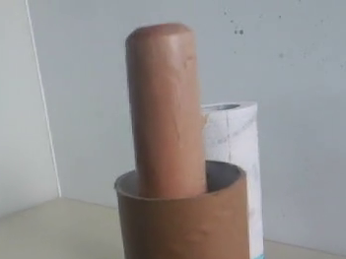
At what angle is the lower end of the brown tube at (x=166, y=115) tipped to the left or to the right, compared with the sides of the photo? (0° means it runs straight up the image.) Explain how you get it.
Ends: lower (x=172, y=198); upper (x=159, y=24)
Result: 4° right
